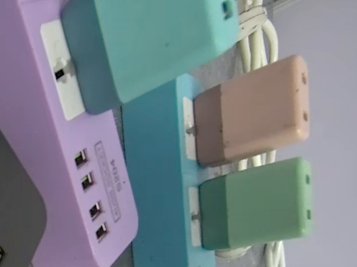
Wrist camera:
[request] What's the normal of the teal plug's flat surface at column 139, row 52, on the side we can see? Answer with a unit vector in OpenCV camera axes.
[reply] x=-0.23, y=0.28, z=-0.93
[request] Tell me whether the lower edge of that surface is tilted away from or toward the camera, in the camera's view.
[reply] away from the camera
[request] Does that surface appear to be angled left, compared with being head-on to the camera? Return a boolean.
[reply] true
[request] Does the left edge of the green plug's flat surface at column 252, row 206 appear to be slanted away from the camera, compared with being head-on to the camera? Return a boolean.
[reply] true
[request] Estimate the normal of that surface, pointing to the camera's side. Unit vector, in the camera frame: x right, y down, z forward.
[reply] x=-0.33, y=-0.17, z=-0.93
